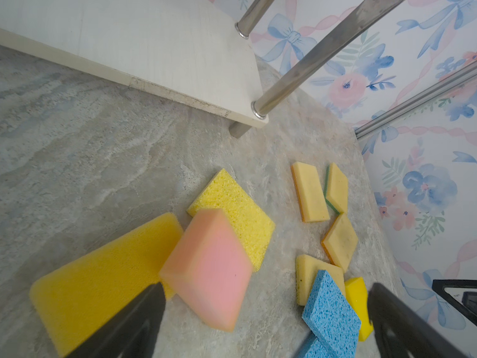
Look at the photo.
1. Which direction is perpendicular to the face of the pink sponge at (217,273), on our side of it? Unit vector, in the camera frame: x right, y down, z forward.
(0.85, -0.06, -0.52)
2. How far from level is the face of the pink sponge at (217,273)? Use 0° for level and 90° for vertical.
26 deg.
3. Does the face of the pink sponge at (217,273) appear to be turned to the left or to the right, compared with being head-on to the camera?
To the right.
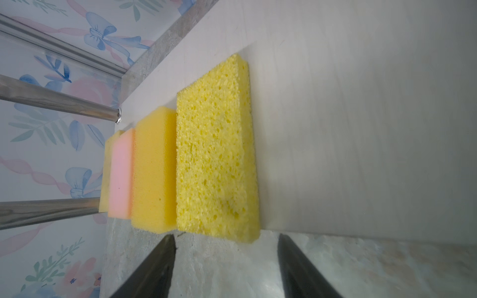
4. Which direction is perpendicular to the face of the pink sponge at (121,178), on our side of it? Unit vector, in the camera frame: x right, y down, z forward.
(-0.59, -0.12, -0.80)
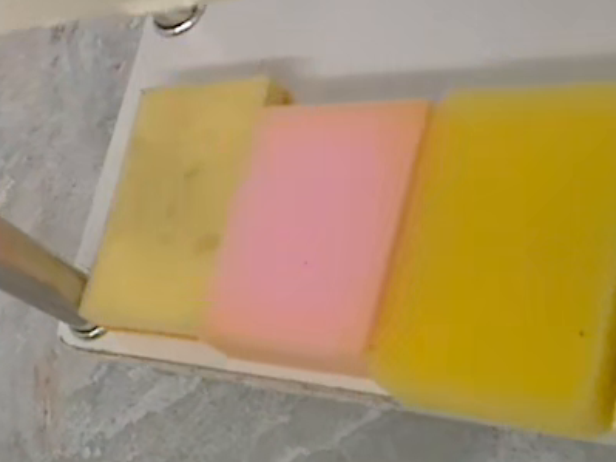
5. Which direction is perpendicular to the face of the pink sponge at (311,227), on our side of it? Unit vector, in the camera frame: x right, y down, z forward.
(-0.46, -0.37, -0.81)
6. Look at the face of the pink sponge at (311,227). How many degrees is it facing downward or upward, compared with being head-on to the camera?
25 deg upward.
